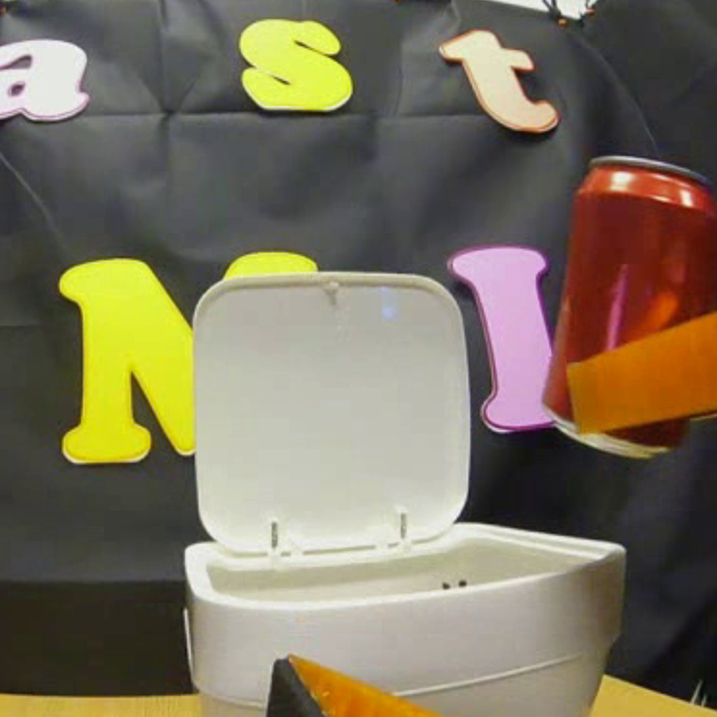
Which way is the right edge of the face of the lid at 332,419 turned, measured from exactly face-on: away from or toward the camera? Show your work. Normal (right, down, forward): (0.27, -0.11, -0.96)
Result: away from the camera
